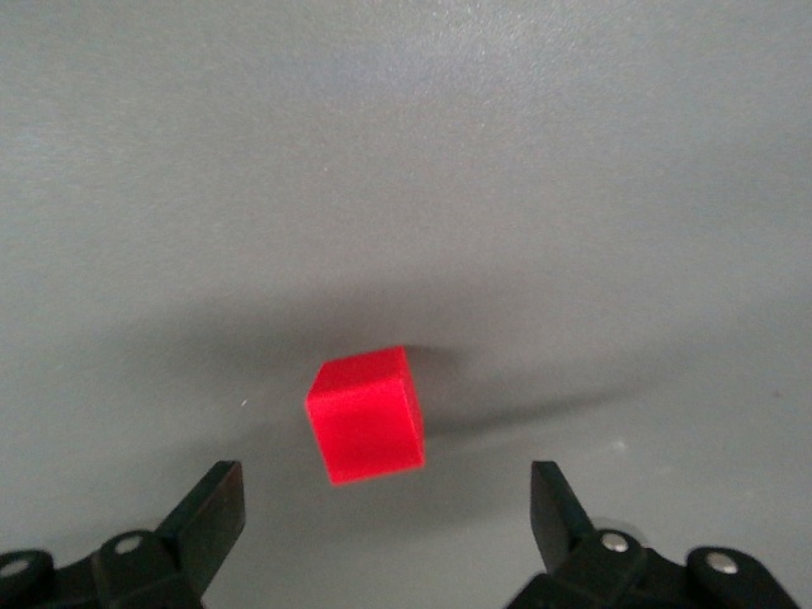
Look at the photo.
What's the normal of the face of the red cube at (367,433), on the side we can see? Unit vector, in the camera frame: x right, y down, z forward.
[0.04, 0.22, -0.97]
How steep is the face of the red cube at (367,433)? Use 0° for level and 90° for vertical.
2 degrees.
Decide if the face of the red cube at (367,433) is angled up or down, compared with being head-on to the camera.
Down.
